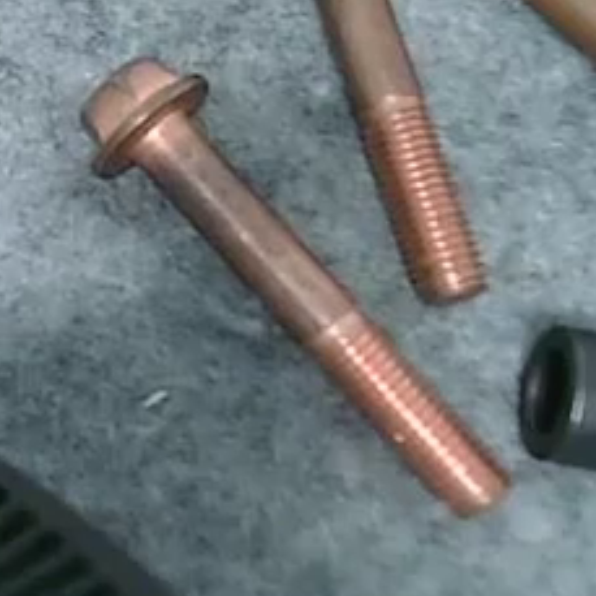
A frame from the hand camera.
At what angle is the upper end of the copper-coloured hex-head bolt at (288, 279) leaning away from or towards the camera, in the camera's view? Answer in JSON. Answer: {"direction": "away", "degrees": 3}
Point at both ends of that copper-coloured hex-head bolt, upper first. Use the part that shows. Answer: (108, 79) and (493, 505)
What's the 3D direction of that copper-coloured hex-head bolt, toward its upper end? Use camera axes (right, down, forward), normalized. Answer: (-0.65, -0.76, 0.03)
